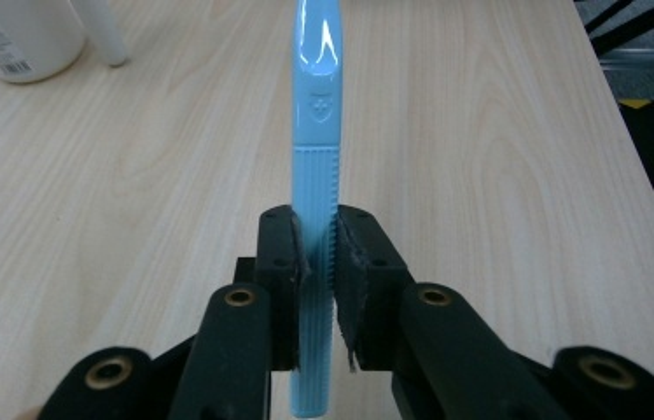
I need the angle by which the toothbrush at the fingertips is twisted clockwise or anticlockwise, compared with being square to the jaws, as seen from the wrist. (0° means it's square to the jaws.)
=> 2 degrees anticlockwise
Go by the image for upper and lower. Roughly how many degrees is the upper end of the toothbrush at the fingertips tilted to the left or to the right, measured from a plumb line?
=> 2 degrees right
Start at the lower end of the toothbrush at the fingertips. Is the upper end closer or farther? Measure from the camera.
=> closer
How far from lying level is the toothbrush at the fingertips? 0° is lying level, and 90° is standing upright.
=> 51 degrees
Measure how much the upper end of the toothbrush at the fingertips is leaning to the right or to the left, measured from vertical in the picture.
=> 0 degrees
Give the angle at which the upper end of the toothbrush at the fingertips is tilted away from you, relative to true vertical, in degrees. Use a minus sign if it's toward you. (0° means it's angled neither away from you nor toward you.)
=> 39
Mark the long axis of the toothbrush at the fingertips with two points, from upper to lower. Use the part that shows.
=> (317, 0) and (317, 418)
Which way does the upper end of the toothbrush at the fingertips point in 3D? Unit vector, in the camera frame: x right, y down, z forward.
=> [0.01, -0.95, -0.31]
